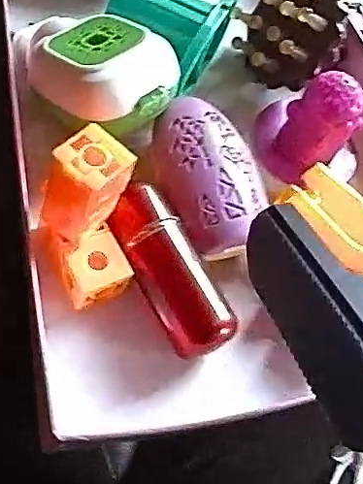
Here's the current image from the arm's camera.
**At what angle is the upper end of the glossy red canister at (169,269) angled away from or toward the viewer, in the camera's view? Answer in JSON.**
{"direction": "away", "degrees": 12}

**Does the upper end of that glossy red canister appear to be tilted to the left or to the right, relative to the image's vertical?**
Left.

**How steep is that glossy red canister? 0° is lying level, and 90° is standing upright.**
2 degrees.

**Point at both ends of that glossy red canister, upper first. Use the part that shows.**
(124,188) and (212,350)

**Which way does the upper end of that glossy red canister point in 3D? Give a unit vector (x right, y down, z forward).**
x=-0.49, y=-0.84, z=0.23

